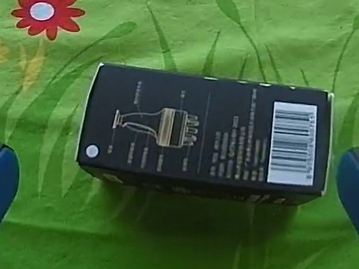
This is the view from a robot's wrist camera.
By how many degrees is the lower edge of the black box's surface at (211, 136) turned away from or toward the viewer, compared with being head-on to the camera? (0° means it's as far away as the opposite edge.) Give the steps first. Normal (right, down, forward): (-0.06, -0.24, -0.97)
Result: toward by 14°
